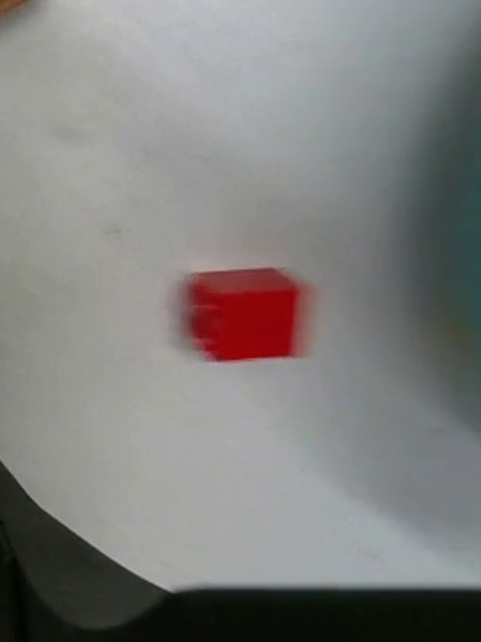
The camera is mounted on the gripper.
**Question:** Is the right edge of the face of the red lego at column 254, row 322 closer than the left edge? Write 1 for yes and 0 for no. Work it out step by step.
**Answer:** Normal (right, down, forward): [0.30, 0.31, -0.90]
Result: 0

